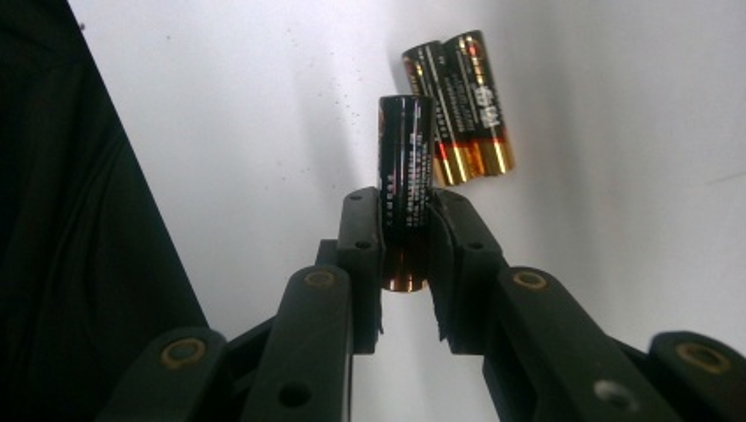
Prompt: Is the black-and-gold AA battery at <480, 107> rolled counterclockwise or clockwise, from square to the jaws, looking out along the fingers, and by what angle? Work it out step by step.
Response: Ends: upper <461, 34>; lower <498, 175>
Axis, lower to upper (right, down, forward): x=-0.32, y=-0.93, z=-0.21
Fingers: x=-0.01, y=-0.31, z=0.95
Result: 19 degrees counterclockwise.

